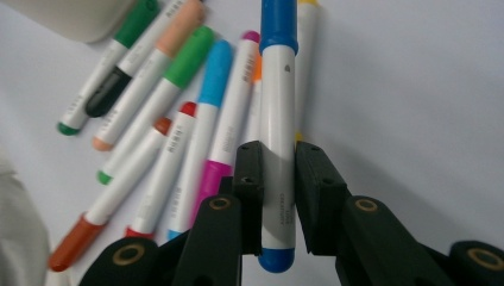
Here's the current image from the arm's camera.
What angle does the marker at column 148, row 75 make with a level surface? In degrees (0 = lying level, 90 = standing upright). 1 degree
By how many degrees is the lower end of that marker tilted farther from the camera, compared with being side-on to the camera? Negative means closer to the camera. 4
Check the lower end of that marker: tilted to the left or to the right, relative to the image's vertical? Left
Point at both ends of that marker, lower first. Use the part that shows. column 97, row 149 and column 199, row 1
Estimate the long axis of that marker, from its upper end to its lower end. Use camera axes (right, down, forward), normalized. x=-0.58, y=0.81, z=0.05
